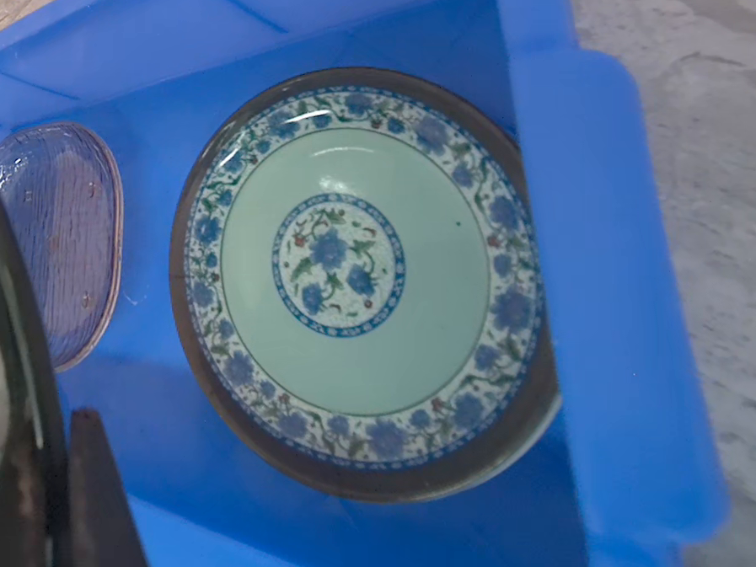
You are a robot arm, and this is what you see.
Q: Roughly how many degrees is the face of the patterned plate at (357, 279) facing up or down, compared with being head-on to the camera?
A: Up by 3°.
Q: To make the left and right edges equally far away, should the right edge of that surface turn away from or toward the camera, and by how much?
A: Turn it away from the camera by 24°.
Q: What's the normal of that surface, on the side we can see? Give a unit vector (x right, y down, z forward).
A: [-0.38, -0.05, -0.93]
